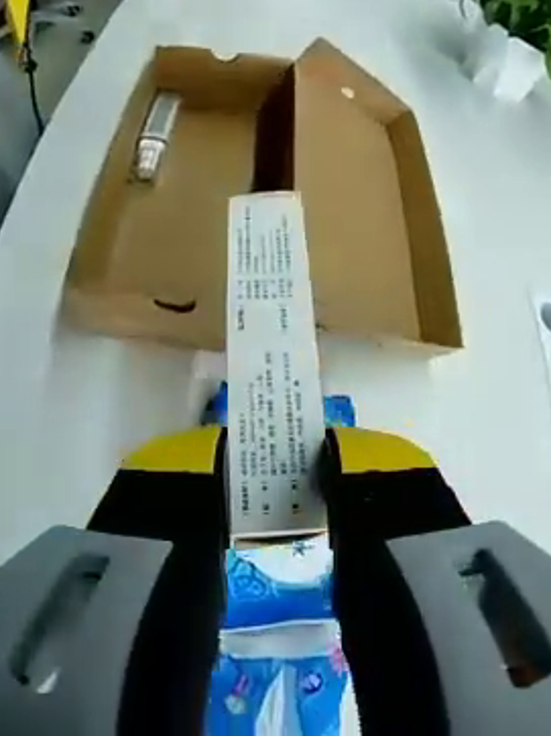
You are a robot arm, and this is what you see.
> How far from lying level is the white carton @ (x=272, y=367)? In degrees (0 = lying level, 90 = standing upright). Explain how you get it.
Ends: upper (x=268, y=193); lower (x=278, y=539)
Axis, lower to upper (right, down, forward): [-0.03, -0.95, 0.32]
Up: [0.16, -0.28, -0.95]
Result: 2°
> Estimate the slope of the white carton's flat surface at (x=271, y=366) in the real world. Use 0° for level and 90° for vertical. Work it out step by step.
Normal (right, down, forward): [0.01, -0.32, -0.95]
Up: [0.16, -0.28, -0.95]
Result: 9°
